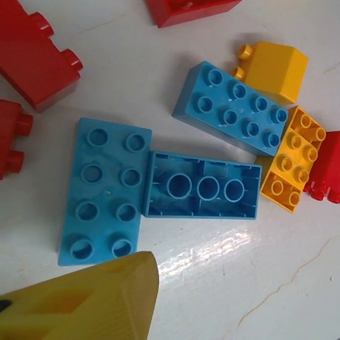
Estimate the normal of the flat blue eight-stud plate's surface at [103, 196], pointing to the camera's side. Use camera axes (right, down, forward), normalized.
(0.28, 0.03, -0.96)

